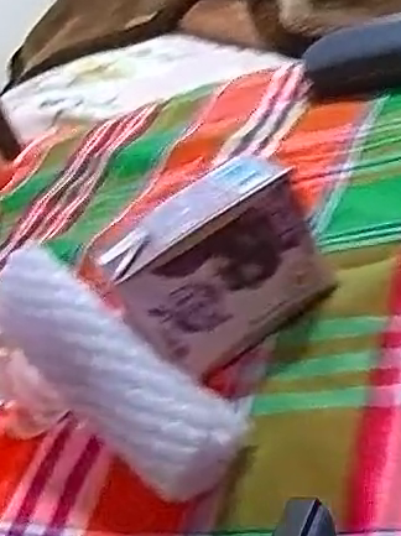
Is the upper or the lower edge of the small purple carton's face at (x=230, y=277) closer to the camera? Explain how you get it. Normal (right, down, forward): (0.32, 0.34, -0.88)
Result: upper
